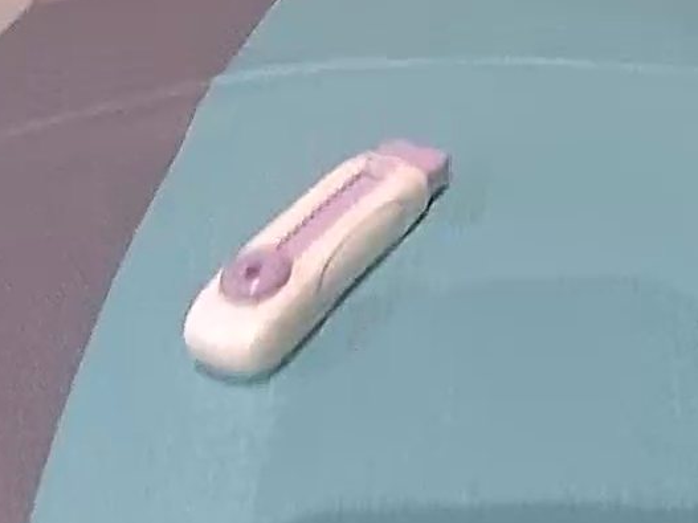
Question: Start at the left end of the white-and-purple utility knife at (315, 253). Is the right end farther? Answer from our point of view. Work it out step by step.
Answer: Ends: right (437, 145); left (204, 373)
Axis, left to right (right, down, forward): x=0.56, y=-0.58, z=0.59
Result: yes

